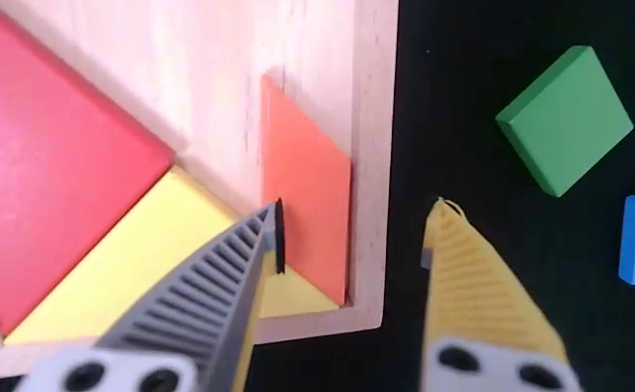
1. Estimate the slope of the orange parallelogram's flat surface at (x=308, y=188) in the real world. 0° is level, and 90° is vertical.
2°
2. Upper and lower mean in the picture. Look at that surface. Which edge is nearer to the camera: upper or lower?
Upper
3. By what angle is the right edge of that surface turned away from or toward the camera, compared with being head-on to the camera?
Away by 11°
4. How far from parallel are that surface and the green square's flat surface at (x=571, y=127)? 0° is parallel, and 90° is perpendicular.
2°
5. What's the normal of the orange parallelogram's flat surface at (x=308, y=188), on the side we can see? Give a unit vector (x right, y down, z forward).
x=0.19, y=0.33, z=-0.93
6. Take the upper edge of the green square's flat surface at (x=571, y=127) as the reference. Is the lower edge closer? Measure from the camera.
No
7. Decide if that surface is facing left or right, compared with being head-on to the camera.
Right
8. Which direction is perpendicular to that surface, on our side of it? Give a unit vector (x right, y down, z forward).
x=0.23, y=0.33, z=-0.91
